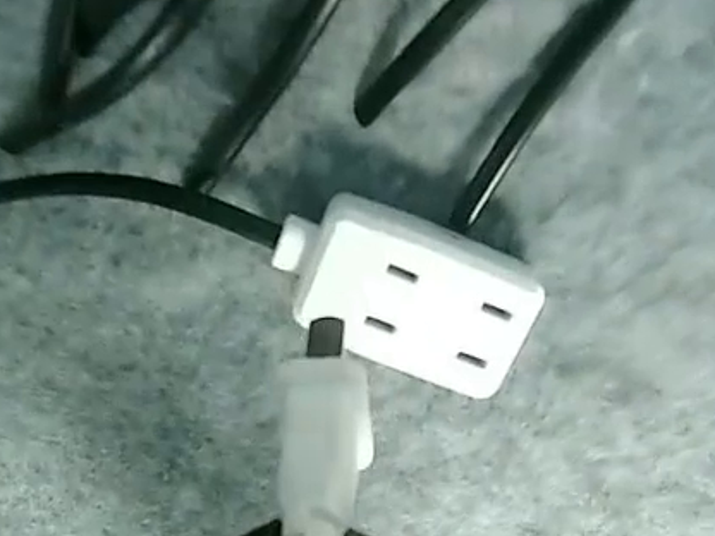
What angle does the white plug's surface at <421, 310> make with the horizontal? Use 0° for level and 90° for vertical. 1 degree.
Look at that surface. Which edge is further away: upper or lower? The lower edge.
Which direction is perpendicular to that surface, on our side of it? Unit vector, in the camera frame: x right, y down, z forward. (-0.02, 0.42, -0.91)
